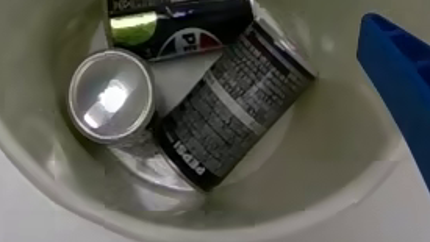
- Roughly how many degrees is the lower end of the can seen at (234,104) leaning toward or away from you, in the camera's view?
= Toward by 4 degrees.
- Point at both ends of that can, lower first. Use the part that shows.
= (177,169) and (289,42)
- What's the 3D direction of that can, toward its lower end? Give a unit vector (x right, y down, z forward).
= (-0.68, 0.73, -0.03)
